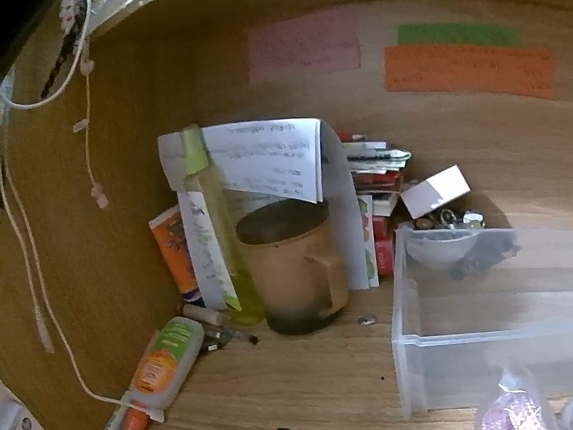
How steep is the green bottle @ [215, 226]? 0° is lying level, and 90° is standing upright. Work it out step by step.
Ends: lower [253, 324]; upper [188, 126]
Axis, upper to lower (right, down, forward): (0.26, 0.92, 0.28)
Up: (-0.22, -0.93, -0.29)
Result: 87°
